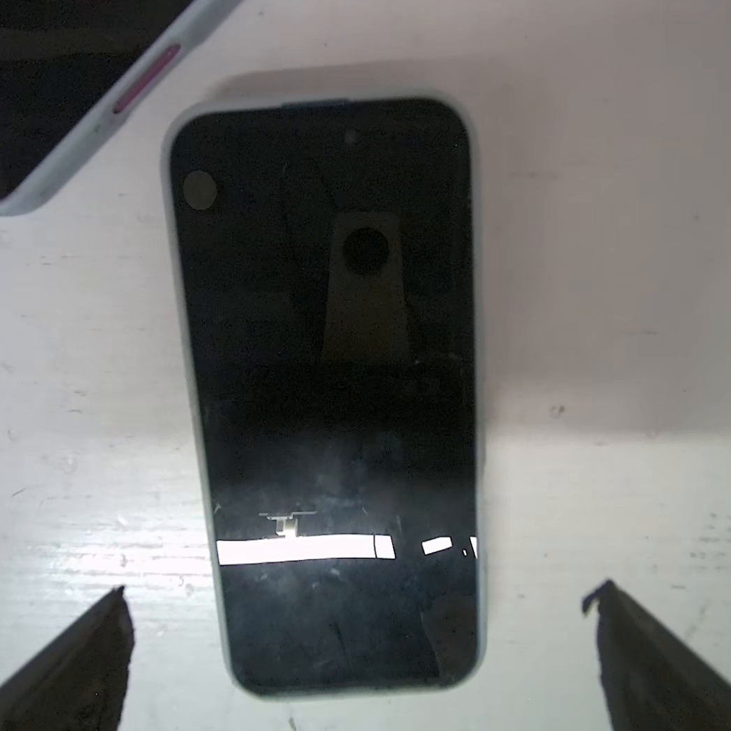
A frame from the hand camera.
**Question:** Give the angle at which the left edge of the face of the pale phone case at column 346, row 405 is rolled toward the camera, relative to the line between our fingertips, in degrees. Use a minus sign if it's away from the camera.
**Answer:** 2

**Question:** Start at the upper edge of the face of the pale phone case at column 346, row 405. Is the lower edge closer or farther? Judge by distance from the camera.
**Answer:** Farther.

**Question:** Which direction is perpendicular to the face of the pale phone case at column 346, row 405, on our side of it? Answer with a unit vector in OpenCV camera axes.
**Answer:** [0.03, 0.22, -0.97]

